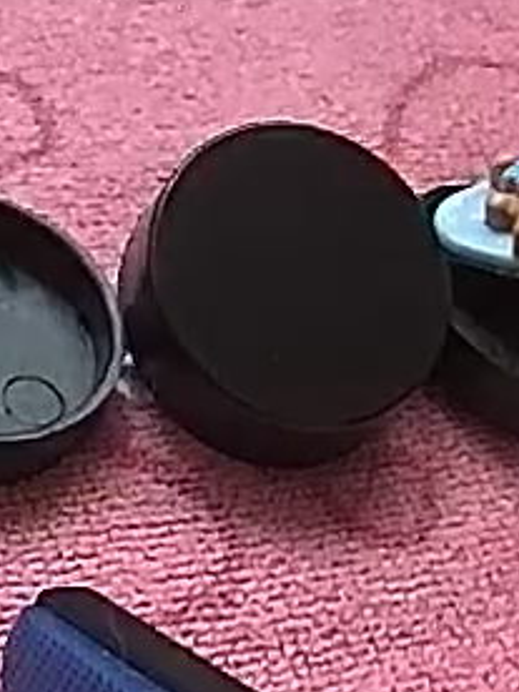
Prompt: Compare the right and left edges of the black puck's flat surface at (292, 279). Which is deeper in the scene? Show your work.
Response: Normal (right, down, forward): (0.30, -0.39, -0.87)
Result: Right

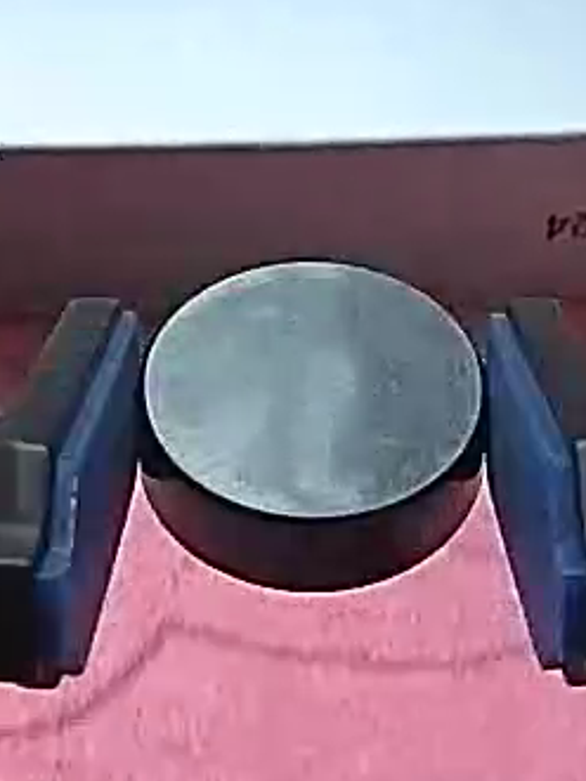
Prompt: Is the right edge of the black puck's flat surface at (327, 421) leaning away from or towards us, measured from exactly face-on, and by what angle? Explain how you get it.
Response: Normal (right, down, forward): (-0.02, -0.62, -0.79)
Result: Towards by 1 deg

